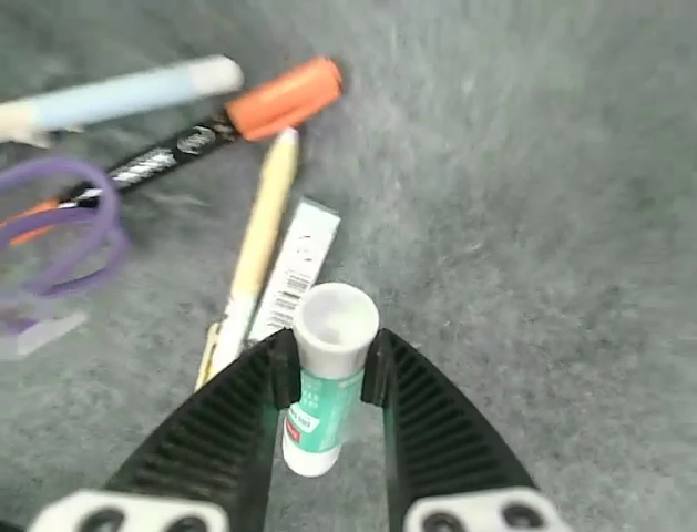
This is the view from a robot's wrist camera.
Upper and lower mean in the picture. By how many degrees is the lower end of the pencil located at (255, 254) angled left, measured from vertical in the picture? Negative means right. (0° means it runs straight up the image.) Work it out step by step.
Ends: lower (216, 384); upper (291, 128)
Result: 16
